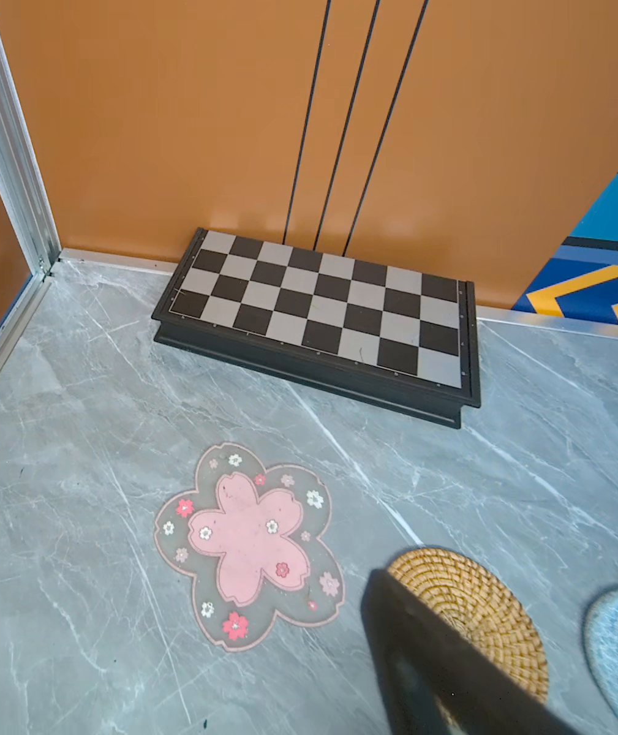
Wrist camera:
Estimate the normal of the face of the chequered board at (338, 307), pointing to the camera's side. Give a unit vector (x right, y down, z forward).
x=0.20, y=-0.60, z=-0.77

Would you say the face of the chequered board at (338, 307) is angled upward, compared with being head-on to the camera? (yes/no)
Yes

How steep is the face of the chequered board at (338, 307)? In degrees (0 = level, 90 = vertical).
0 degrees

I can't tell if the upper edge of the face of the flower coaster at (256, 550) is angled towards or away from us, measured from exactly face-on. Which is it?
Away from us

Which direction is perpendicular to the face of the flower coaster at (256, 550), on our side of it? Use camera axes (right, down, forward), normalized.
x=0.20, y=-0.60, z=-0.78

